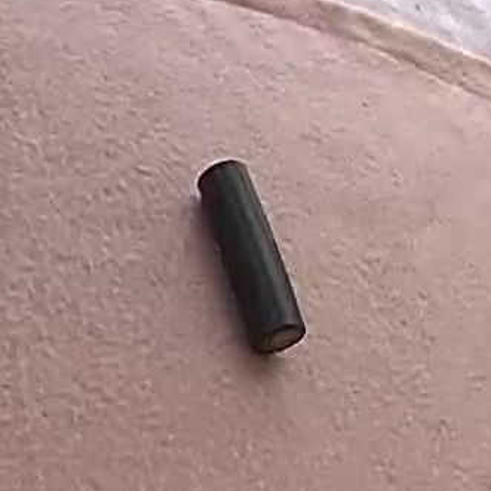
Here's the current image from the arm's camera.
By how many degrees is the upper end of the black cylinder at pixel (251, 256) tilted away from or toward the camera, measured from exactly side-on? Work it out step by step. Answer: Ends: upper (216, 162); lower (280, 351)
Axis, lower to upper (right, down, forward): [-0.32, -0.85, 0.43]
Result: 25° away
